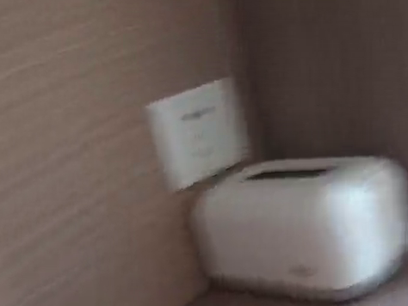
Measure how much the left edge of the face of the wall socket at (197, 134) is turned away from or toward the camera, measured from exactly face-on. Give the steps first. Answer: Normal (right, down, forward): x=0.59, y=-0.07, z=-0.80
Result: 36° toward.
